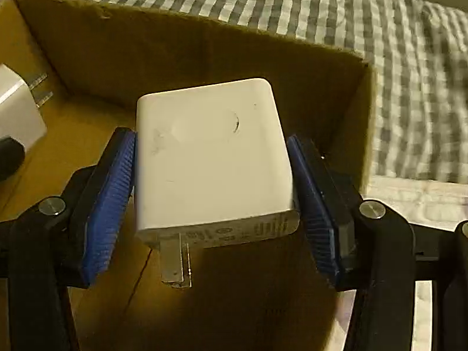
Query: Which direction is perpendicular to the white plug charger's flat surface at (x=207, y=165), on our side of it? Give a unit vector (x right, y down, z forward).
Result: x=-0.03, y=-0.41, z=-0.91
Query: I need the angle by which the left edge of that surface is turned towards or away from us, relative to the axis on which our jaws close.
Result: 5° away
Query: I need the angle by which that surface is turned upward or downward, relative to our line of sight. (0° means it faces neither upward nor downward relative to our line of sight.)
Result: 26° up
